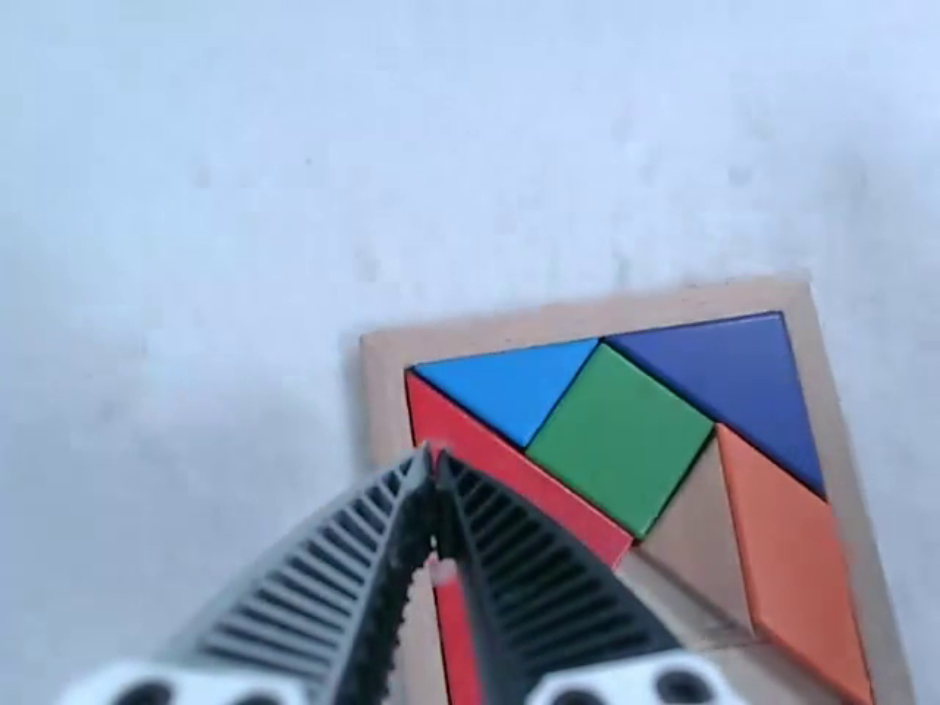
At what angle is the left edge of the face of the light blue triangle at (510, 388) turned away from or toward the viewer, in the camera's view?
8° toward the viewer.
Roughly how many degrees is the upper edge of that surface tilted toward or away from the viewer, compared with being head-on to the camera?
10° away from the viewer.
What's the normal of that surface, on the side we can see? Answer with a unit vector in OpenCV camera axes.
x=0.07, y=-0.22, z=-0.97
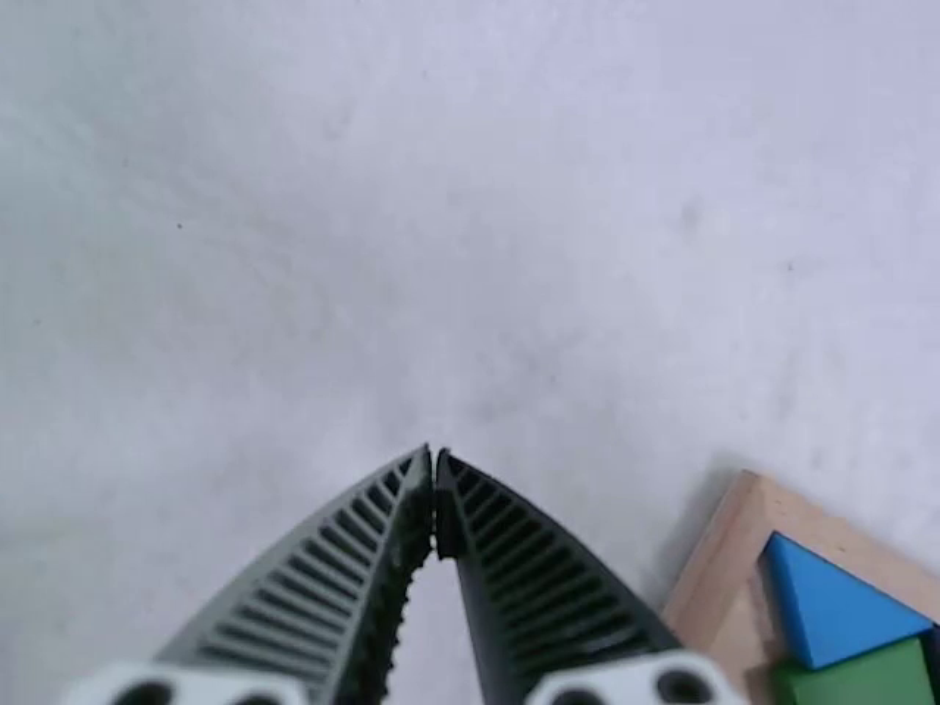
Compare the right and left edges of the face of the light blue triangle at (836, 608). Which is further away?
The right edge.
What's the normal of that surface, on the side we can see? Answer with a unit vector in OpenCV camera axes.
x=0.15, y=-0.05, z=-0.99
